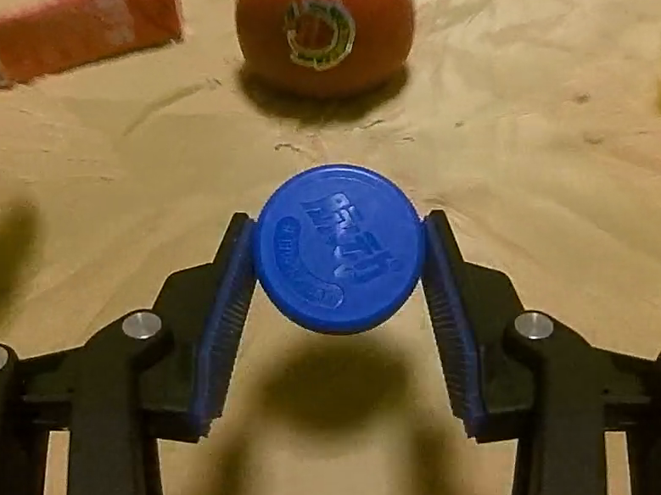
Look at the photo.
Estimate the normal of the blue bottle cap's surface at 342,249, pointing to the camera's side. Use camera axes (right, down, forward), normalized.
(-0.05, -0.37, -0.93)

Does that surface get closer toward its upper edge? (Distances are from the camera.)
no

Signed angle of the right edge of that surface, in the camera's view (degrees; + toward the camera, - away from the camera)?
2

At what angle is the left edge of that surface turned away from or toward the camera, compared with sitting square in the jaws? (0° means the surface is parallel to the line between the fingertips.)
away from the camera by 2 deg

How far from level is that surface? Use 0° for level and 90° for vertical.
11 deg

